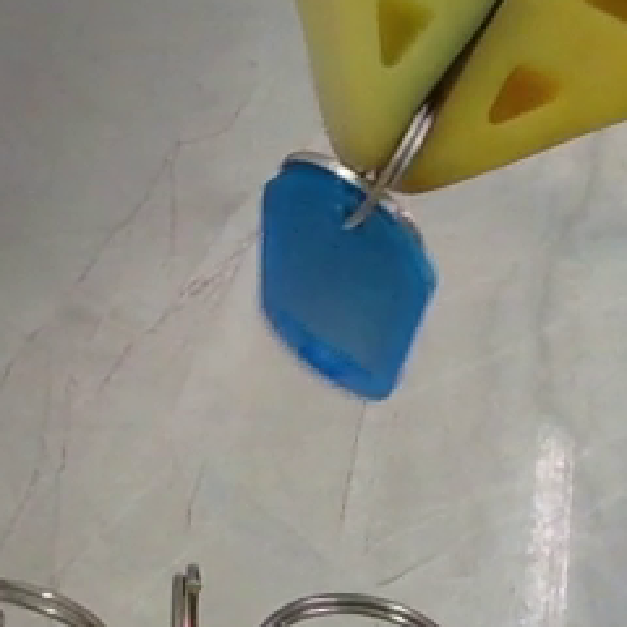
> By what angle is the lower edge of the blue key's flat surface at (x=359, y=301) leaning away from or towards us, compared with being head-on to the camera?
5 deg away from us
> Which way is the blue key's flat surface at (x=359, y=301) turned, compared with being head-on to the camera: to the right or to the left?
to the left
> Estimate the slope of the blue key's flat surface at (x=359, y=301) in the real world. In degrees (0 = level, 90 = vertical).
43 deg
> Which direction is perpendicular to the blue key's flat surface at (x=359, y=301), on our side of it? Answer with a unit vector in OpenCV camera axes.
[-0.26, 0.10, -0.96]
